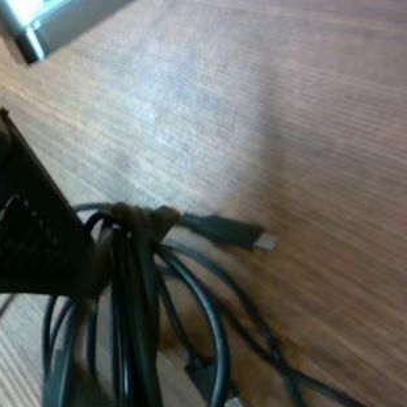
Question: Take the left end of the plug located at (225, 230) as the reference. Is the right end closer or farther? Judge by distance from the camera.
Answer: closer

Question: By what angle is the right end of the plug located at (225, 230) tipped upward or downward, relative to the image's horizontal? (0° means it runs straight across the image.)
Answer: downward by 13 degrees

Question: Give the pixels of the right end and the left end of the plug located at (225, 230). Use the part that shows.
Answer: (275, 242) and (179, 220)

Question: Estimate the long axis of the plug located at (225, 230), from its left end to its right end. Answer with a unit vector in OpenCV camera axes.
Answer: x=0.92, y=0.21, z=-0.33

